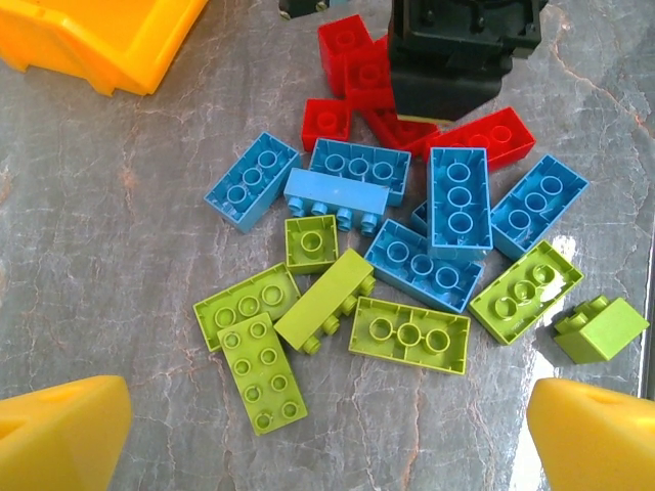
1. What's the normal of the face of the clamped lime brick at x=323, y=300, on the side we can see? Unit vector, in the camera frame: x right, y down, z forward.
x=-0.07, y=-0.31, z=-0.95
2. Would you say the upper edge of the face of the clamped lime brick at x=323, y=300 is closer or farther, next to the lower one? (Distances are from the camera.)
farther
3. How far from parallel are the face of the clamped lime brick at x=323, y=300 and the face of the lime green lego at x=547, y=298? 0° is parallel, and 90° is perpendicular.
2°
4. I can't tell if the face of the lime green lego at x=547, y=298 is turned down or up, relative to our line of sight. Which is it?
up
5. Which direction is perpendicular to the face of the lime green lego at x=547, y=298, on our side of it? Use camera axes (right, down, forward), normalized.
x=-0.04, y=-0.29, z=-0.96
